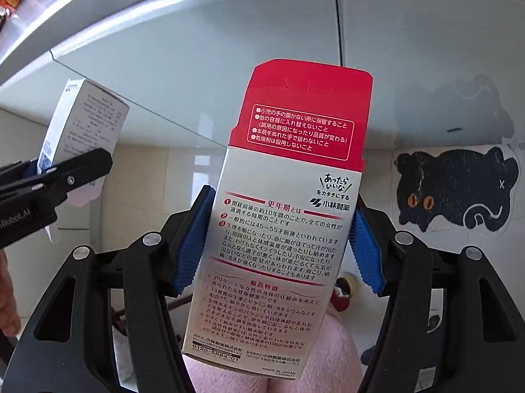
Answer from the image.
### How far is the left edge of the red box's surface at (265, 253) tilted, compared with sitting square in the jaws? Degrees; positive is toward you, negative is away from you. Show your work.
Normal (right, down, forward): (-0.14, -0.06, -0.99)
Line between the fingertips: (1.00, 0.01, -0.04)
Result: -6

